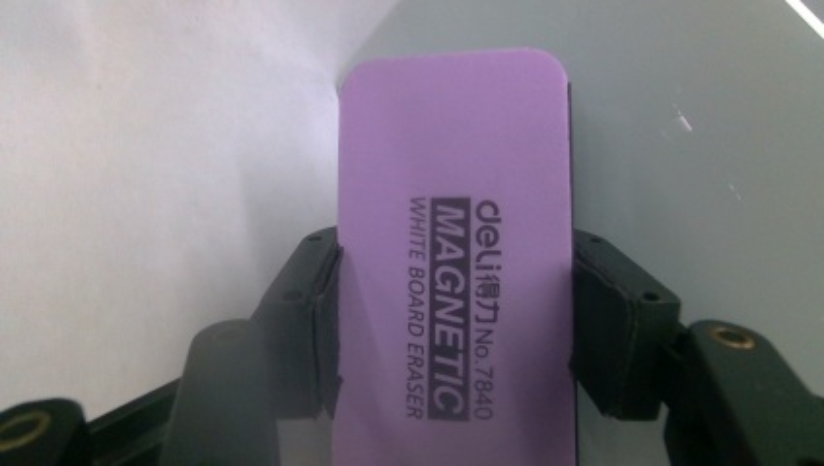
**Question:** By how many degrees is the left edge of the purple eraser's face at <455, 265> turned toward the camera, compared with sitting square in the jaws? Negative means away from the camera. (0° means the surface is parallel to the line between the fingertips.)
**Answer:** -8

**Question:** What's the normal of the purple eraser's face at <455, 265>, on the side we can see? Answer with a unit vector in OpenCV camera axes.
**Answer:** [-0.14, -0.11, -0.98]

